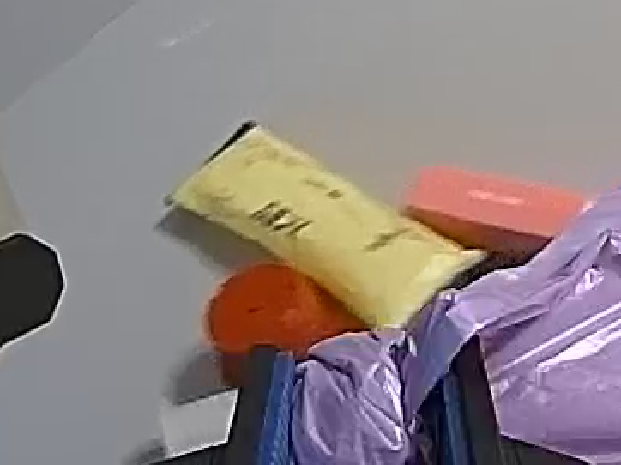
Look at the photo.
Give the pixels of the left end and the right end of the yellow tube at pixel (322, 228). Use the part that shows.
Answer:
(194, 147) and (451, 307)
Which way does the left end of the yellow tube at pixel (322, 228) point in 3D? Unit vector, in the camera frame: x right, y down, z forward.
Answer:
x=-0.57, y=-0.36, z=0.74
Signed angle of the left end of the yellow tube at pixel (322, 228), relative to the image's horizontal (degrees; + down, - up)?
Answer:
-32
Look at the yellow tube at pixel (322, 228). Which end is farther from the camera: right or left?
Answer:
left
